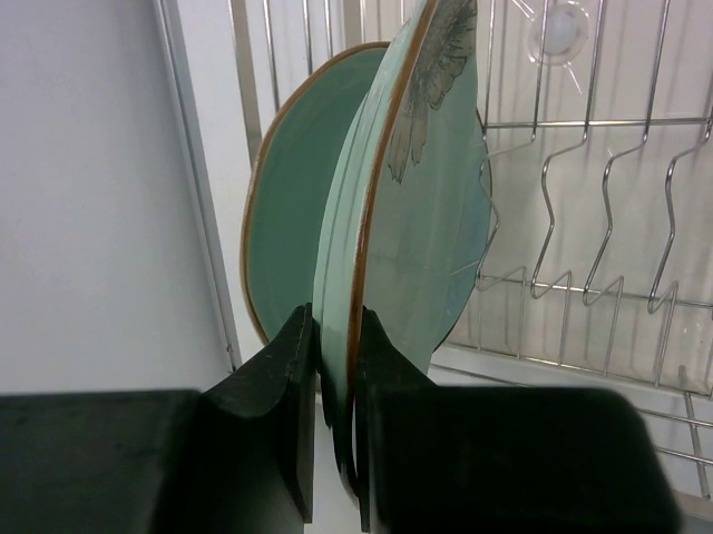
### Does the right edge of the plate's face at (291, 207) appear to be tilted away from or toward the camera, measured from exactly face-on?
Away

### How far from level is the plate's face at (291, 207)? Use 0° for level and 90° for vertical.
62°

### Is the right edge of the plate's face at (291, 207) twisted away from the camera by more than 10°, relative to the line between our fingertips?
Yes

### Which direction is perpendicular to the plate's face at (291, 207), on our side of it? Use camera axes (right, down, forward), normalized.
(0.51, 0.22, -0.83)

